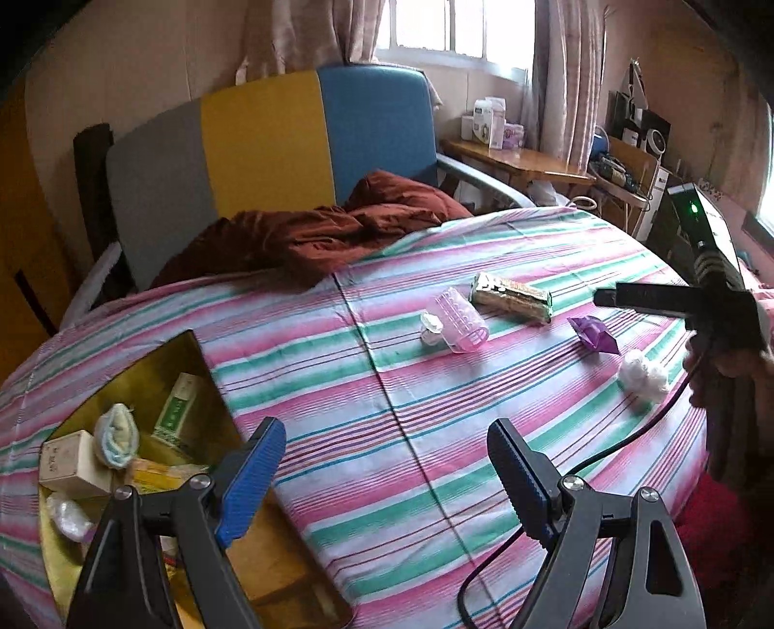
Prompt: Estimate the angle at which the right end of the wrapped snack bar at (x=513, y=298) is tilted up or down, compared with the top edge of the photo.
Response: 19° down

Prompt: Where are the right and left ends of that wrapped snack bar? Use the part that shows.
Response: (x=553, y=313) and (x=471, y=284)

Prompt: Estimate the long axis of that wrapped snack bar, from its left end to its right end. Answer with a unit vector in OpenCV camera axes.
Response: (0.90, 0.30, -0.32)

